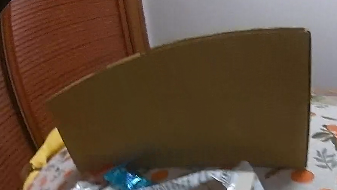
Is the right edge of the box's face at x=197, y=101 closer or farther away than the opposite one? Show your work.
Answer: Normal (right, down, forward): x=-0.45, y=0.37, z=-0.82
Result: Closer.
